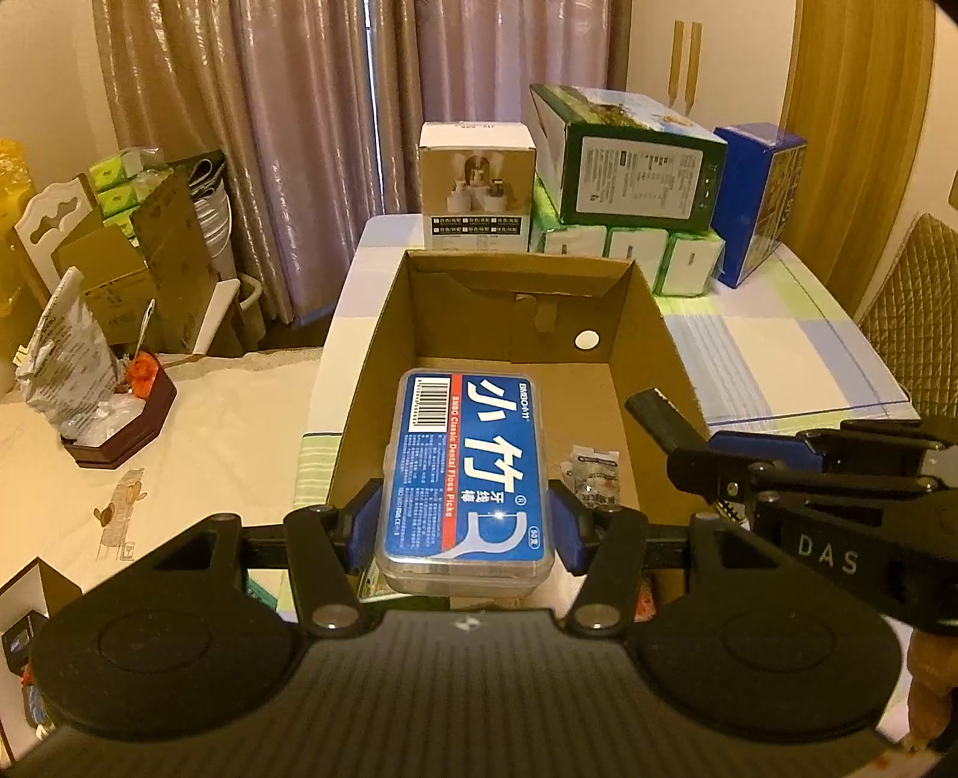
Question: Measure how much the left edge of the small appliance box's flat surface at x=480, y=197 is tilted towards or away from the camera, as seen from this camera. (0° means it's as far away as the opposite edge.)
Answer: 3 degrees towards the camera

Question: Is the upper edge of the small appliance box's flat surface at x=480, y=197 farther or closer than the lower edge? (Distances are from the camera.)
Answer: closer

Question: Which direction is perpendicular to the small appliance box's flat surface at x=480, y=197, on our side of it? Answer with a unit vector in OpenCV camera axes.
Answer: (0.04, 0.72, -0.69)

